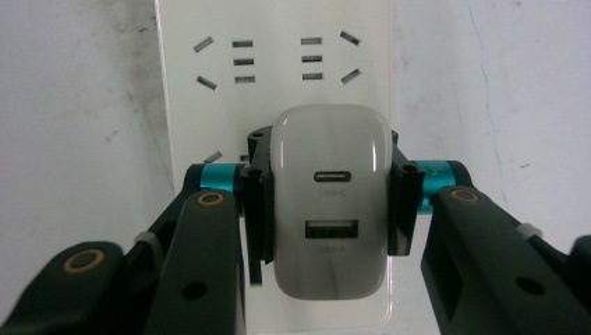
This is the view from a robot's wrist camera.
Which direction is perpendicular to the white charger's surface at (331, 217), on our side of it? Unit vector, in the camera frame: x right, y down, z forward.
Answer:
x=0.02, y=0.14, z=-0.99
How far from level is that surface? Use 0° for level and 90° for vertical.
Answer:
1 degree
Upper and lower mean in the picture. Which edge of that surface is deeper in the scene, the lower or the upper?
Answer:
the lower edge
